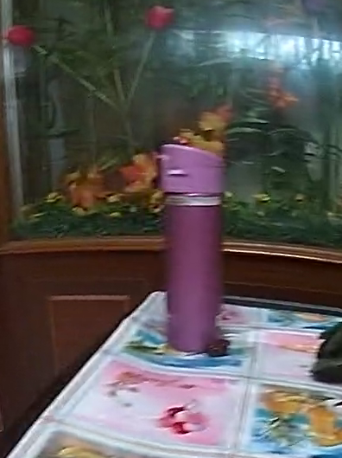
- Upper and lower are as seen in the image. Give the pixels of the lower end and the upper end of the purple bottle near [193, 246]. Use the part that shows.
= [192, 354] and [191, 140]
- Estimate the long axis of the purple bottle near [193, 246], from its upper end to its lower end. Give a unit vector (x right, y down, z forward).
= [0.01, 0.99, 0.14]
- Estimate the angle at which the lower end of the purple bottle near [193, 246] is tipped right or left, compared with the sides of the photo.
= 0 degrees
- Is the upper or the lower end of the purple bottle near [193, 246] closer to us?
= upper
